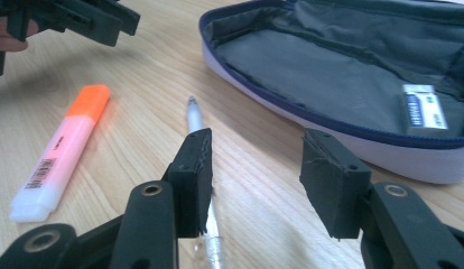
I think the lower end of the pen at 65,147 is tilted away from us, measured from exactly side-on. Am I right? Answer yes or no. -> No.
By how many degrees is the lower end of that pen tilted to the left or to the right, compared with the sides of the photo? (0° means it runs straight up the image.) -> 28° left.
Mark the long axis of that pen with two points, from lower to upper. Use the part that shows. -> 24,223 and 100,83
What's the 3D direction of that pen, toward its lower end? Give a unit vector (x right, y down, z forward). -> x=0.01, y=0.77, z=-0.64
